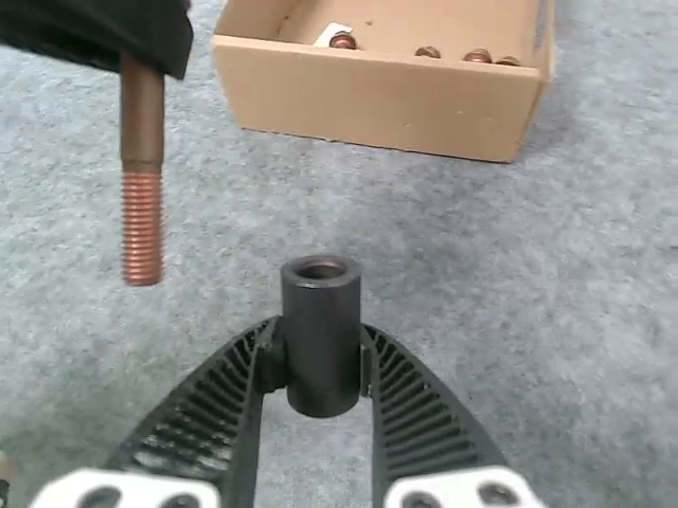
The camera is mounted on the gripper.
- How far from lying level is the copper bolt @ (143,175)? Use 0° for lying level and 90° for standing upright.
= 37 deg.
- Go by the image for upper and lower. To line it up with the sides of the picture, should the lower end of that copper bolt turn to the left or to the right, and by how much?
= 0 deg.
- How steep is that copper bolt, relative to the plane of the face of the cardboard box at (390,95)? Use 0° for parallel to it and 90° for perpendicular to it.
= 51 deg.
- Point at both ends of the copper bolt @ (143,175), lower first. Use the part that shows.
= (143,285) and (144,58)
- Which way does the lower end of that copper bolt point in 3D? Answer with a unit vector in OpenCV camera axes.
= [-0.05, 0.99, 0.12]
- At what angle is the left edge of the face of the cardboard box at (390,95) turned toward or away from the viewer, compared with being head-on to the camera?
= Away by 14 deg.
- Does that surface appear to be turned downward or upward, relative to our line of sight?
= Down.
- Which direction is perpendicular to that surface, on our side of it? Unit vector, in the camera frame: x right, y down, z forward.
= [-0.25, 0.83, -0.49]
